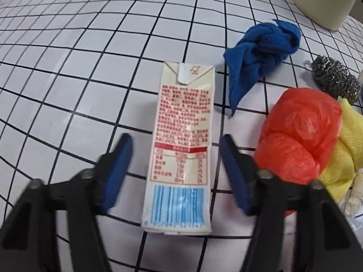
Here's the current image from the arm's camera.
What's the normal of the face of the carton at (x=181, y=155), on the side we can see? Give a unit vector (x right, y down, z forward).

[0.10, -0.30, -0.95]

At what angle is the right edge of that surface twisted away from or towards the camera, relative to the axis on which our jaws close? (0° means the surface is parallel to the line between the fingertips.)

2 deg away from the camera

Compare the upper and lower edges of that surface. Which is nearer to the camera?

the lower edge

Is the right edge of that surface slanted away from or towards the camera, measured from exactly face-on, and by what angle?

6 deg away from the camera

